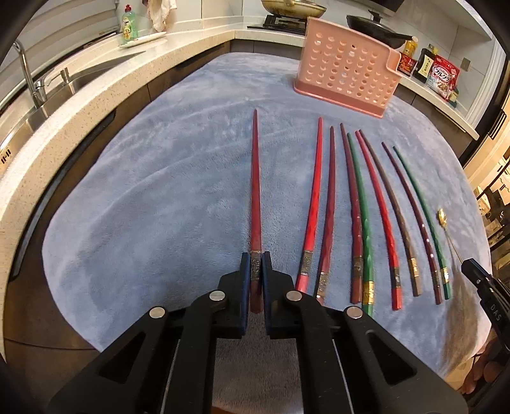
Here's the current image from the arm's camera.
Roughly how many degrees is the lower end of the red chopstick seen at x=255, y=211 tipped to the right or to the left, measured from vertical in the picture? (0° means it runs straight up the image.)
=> 0°
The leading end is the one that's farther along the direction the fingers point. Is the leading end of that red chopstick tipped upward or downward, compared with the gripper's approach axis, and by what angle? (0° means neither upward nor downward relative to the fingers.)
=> 40° up
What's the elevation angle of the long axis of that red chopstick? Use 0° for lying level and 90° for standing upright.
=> 3°
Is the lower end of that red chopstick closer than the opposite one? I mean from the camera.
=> yes
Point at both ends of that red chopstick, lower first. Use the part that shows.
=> x=256, y=313 and x=254, y=109
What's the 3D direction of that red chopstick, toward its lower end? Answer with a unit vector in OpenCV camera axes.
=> [0.00, 0.82, -0.57]
